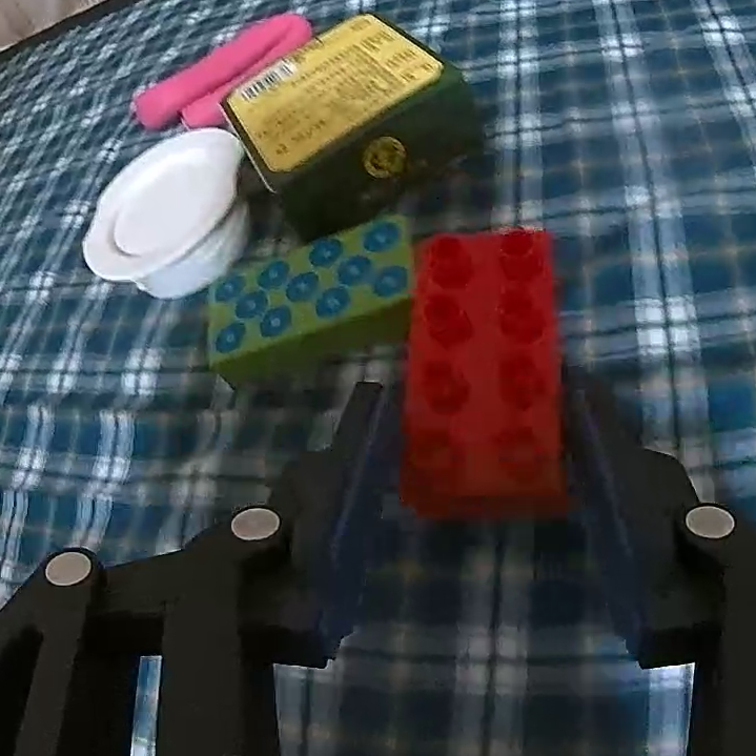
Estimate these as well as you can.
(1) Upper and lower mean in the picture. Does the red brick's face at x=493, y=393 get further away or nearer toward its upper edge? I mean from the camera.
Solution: further away
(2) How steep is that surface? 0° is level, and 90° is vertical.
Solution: 6°
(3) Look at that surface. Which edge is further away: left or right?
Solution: left
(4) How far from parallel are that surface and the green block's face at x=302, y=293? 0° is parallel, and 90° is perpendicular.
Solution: 5°
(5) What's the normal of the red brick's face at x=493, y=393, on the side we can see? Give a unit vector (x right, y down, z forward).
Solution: x=-0.29, y=-0.40, z=-0.87
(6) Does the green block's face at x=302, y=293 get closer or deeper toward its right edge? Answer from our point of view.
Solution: closer
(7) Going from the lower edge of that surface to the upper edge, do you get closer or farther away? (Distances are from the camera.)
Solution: farther away
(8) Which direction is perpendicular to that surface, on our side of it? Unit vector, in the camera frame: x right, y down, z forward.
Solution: x=-0.35, y=-0.45, z=-0.82
